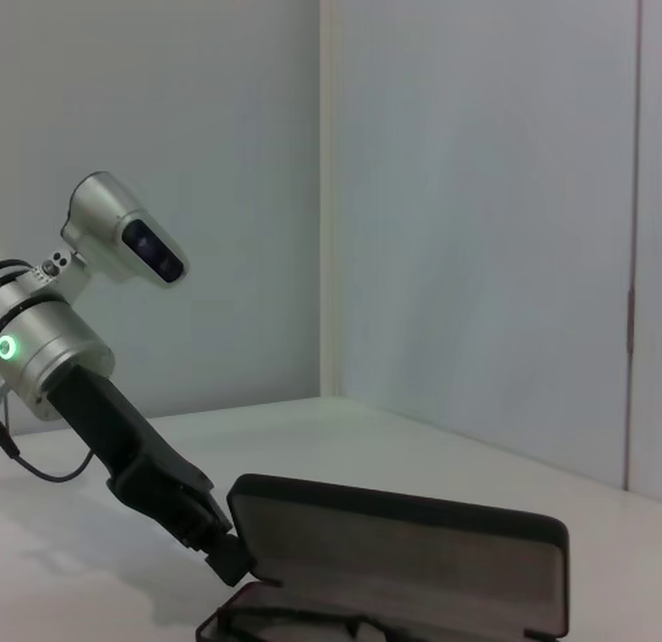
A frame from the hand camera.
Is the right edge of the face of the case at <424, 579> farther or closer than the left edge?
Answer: Closer
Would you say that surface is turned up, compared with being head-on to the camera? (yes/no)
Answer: No
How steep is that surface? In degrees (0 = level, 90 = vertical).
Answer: 64 deg
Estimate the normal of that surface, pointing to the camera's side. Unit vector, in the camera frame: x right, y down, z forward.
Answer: x=-0.36, y=0.54, z=-0.76
